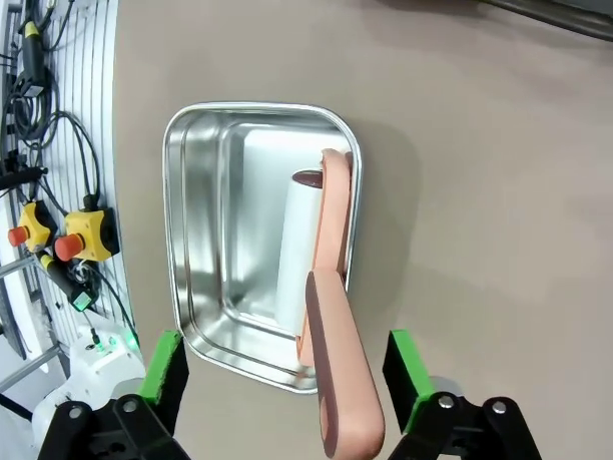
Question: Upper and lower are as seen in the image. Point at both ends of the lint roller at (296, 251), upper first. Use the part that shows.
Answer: (306, 169) and (286, 333)

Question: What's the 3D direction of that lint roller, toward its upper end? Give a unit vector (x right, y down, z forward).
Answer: (0.12, -0.94, -0.31)

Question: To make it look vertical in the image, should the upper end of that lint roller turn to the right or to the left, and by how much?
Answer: Turn it left by 7 deg.

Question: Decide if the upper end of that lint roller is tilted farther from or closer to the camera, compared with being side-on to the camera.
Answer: Closer.

